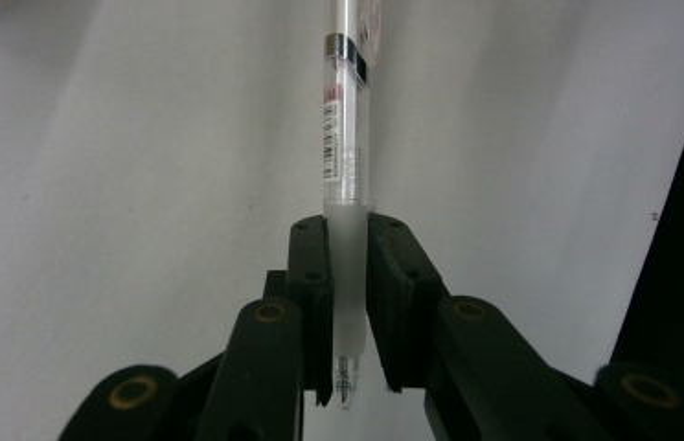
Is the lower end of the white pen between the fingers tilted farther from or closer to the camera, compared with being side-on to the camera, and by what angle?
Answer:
2 deg farther
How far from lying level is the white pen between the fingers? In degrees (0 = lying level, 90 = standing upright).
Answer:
6 deg
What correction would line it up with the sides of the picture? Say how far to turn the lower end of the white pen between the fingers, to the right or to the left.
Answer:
Turn it 1 deg left
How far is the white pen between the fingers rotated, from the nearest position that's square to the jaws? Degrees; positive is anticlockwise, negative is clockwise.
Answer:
1
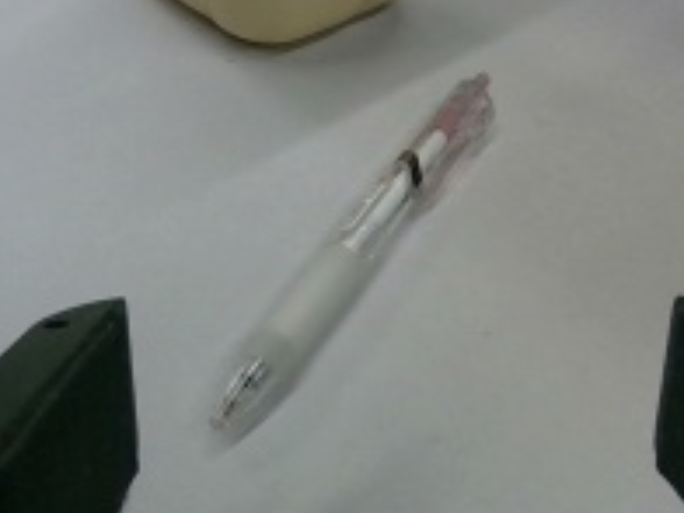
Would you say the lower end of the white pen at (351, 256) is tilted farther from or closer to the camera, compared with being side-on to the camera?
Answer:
Closer
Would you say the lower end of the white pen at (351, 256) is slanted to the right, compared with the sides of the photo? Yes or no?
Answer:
No
